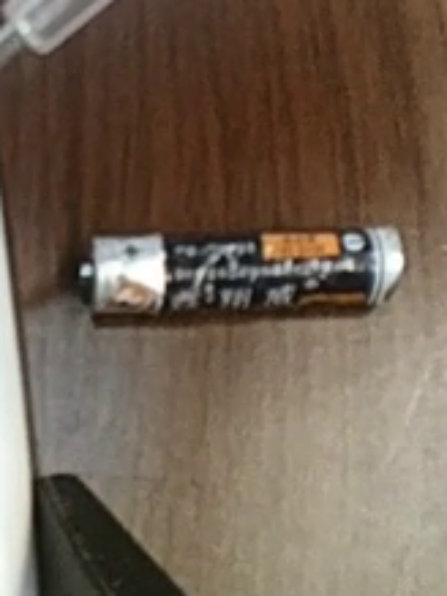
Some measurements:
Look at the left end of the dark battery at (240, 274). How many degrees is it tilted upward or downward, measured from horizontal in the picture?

1° downward

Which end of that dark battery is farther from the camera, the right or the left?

the right end

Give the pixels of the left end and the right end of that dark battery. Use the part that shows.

(80, 274) and (402, 270)

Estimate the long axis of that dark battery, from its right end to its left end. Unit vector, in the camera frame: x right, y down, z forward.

[-0.98, -0.01, -0.21]

